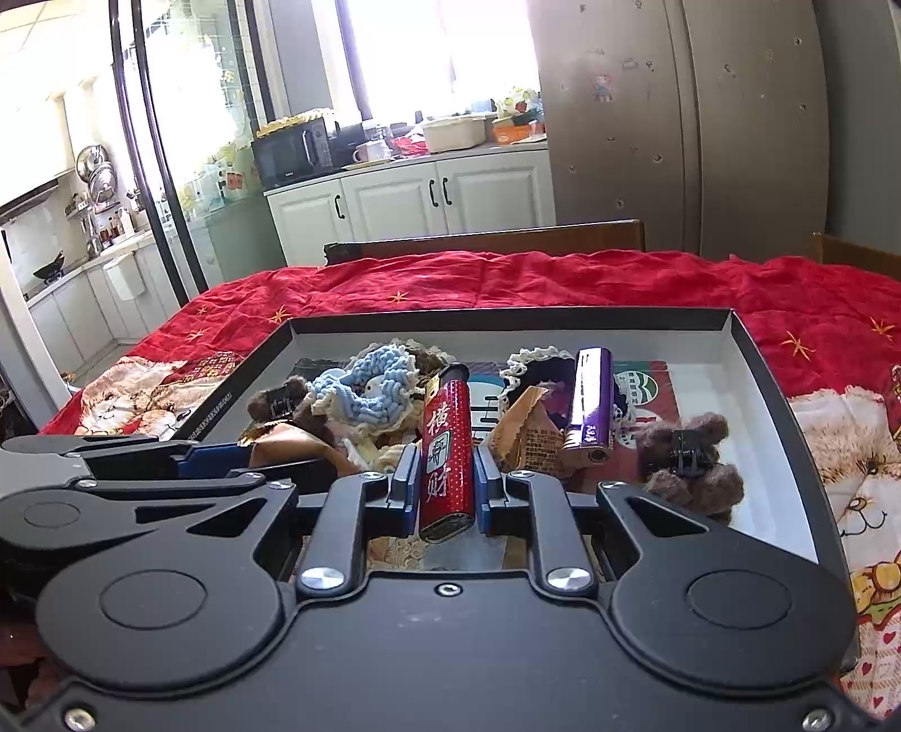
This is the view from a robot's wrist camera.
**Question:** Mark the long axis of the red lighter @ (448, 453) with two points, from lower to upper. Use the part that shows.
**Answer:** (449, 543) and (447, 363)

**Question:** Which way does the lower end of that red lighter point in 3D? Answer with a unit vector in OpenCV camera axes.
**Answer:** x=0.01, y=0.52, z=-0.85

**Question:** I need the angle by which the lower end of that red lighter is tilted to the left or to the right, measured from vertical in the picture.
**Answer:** 0 deg

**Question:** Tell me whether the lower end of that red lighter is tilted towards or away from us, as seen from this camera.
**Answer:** Towards

